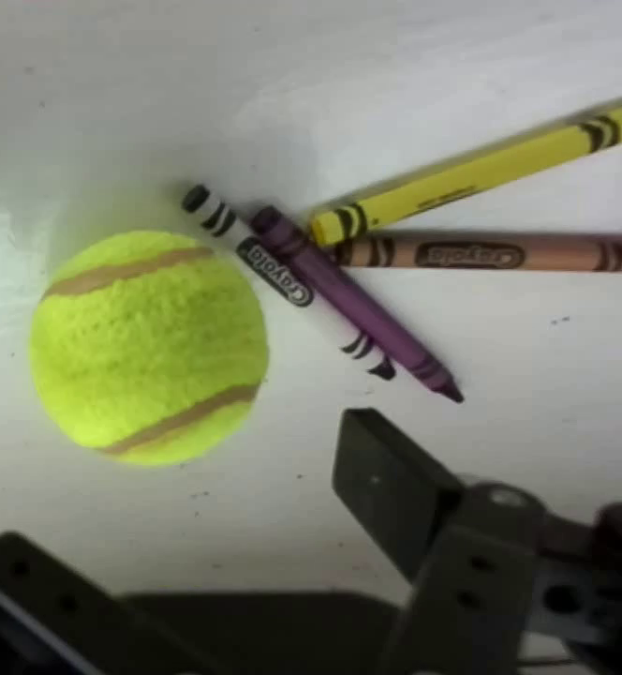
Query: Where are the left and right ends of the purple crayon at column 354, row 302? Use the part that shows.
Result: column 256, row 214 and column 462, row 400
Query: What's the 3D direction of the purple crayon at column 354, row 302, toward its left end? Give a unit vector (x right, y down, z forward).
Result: x=-0.61, y=-0.57, z=-0.54
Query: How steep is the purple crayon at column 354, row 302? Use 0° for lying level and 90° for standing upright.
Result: 1°
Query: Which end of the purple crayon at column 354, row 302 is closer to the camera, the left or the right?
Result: left
